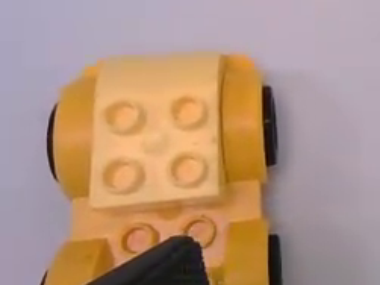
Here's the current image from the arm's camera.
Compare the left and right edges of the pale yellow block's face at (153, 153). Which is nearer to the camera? The right edge.
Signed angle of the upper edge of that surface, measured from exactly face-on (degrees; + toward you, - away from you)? -13
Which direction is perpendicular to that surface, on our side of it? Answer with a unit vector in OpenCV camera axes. x=-0.14, y=-0.23, z=-0.96
